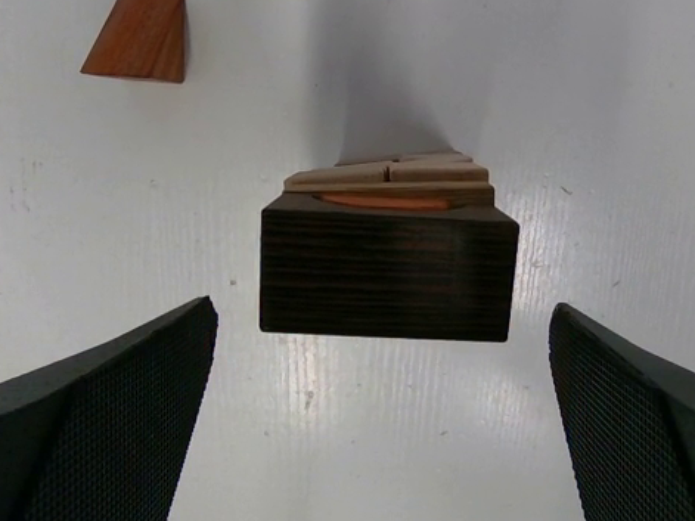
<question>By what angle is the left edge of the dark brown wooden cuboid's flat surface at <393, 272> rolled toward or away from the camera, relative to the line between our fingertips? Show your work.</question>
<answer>Normal (right, down, forward): x=-0.05, y=0.22, z=-0.97
Line between the fingertips: x=0.99, y=0.01, z=-0.10
Result: 3° toward the camera.</answer>
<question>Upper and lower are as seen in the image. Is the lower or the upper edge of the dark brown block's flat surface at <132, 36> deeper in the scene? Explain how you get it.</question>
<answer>Normal (right, down, forward): x=0.01, y=-0.52, z=-0.86
Result: The upper edge.</answer>
